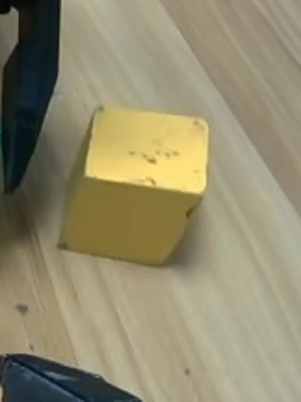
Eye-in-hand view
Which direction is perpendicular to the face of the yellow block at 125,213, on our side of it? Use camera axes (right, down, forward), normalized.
(-0.03, 0.65, -0.76)
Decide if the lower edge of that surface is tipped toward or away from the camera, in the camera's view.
Away from the camera
